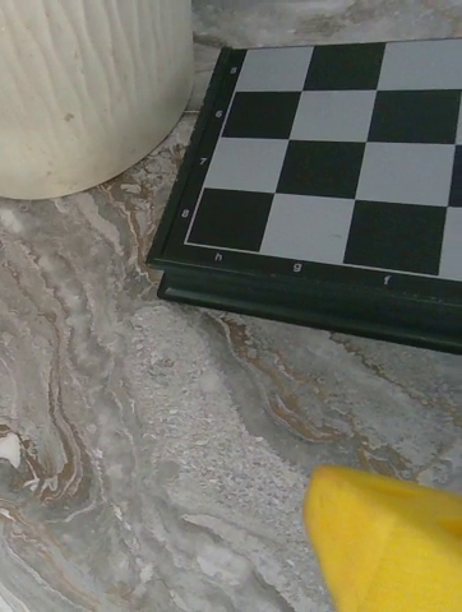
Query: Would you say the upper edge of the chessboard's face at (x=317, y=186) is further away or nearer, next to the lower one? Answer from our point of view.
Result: further away
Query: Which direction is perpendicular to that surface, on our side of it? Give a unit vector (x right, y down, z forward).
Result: (-0.05, -0.45, -0.89)
